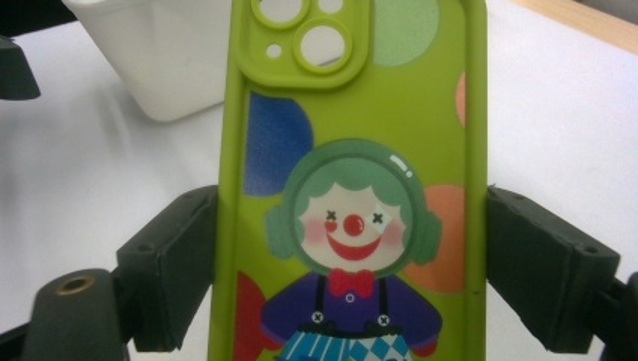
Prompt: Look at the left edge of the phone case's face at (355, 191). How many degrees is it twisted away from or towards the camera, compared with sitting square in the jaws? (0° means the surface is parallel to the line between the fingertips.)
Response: 3° away.

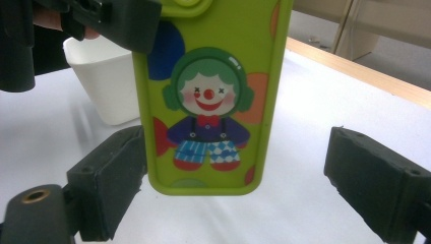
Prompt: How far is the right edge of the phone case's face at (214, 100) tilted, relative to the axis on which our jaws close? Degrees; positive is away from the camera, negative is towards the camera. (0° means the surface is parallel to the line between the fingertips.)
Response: 1

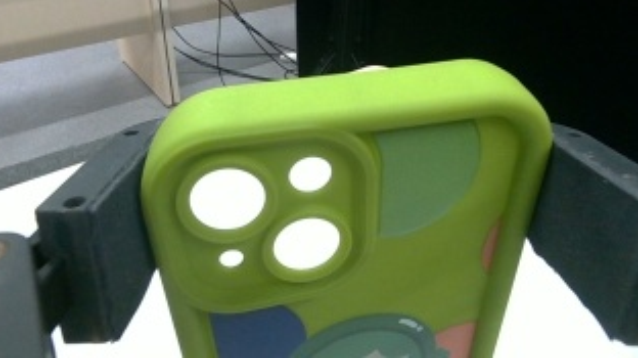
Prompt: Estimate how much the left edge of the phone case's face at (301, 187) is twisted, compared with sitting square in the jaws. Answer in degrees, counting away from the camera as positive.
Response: -9

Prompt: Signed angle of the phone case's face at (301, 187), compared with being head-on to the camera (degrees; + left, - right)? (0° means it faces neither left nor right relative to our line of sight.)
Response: -9

